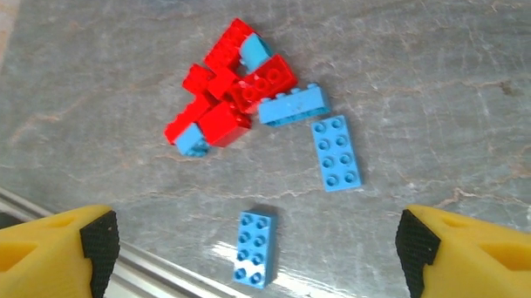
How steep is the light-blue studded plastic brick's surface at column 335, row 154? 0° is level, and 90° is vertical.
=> 1°.
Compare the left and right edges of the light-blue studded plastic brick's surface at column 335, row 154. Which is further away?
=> The left edge.
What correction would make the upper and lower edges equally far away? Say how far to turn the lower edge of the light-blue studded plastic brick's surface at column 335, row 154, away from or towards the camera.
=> Turn it away from the camera by 2°.
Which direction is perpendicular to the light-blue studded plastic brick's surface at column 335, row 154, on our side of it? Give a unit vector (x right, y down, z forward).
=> [-0.39, -0.05, -0.92]
